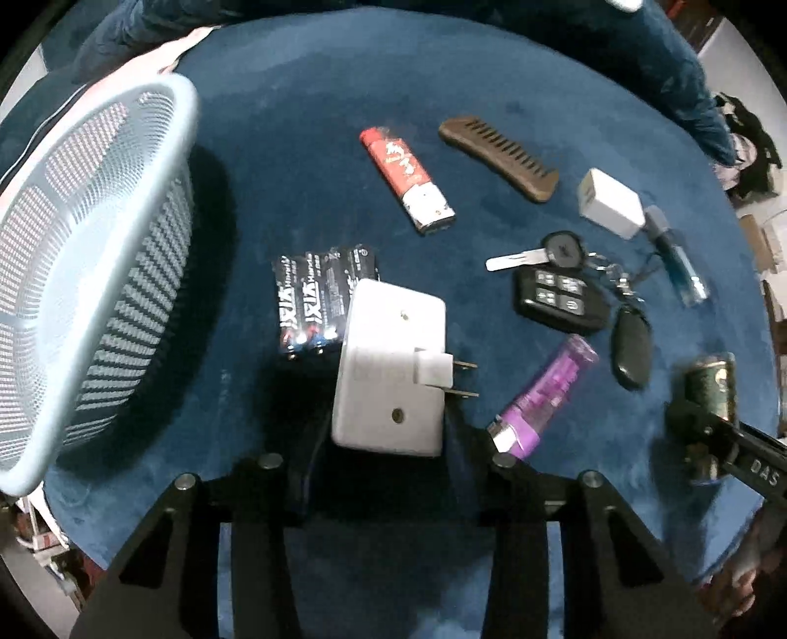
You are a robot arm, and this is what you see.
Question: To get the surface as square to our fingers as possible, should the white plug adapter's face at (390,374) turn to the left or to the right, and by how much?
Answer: turn it 17° left

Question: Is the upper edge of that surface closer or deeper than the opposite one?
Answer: deeper

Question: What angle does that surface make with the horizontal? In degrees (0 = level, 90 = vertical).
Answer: 11°

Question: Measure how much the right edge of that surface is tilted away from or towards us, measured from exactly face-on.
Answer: 15° away

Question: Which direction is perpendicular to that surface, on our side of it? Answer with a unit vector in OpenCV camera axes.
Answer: (0.26, -0.38, -0.89)

